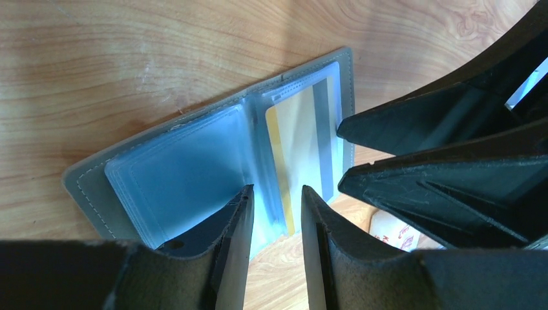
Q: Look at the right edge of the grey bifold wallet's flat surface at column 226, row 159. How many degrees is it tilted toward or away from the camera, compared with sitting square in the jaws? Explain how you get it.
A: Normal (right, down, forward): (0.58, 0.31, -0.75)
Line between the fingertips: (1.00, 0.01, -0.01)
Result: Away by 36 deg.
